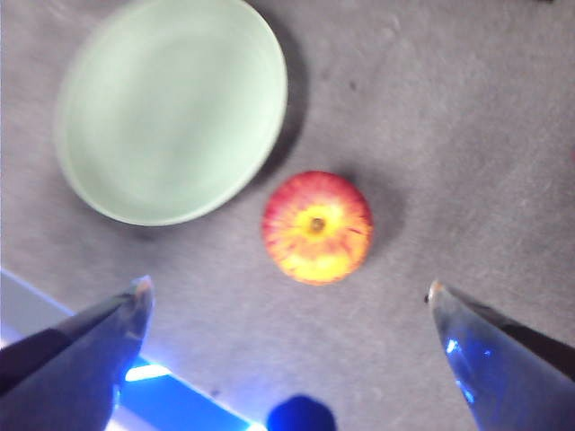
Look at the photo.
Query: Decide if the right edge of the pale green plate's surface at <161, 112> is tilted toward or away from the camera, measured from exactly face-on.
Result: toward
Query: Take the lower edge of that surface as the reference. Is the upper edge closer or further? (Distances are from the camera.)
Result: further
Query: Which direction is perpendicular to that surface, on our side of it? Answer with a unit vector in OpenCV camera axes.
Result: (-0.27, -0.18, -0.95)
